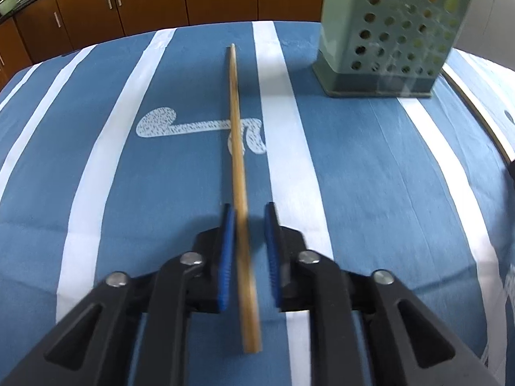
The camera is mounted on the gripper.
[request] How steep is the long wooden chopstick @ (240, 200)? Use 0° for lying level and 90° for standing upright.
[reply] 0°
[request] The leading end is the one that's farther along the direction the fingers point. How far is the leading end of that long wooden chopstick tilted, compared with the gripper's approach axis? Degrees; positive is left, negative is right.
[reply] 5
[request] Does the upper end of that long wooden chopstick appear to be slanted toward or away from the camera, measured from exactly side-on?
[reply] Away
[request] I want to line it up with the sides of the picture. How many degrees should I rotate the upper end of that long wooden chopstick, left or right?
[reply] Turn it right by 4°
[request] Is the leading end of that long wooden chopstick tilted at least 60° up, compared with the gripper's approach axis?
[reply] No
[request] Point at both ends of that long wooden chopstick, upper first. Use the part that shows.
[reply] (231, 44) and (252, 353)
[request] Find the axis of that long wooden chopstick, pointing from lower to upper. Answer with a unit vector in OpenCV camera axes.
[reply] (-0.09, -0.87, 0.48)
